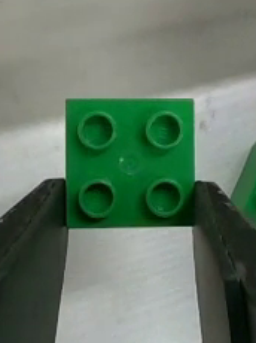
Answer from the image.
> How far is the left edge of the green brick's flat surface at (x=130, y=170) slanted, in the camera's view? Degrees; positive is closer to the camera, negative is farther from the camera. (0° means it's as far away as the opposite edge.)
-2
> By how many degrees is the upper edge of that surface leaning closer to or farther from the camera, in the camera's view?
1 degree farther
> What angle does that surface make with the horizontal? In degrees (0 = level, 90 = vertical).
13 degrees
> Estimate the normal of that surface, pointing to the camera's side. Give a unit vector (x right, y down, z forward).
(-0.05, -0.02, -1.00)
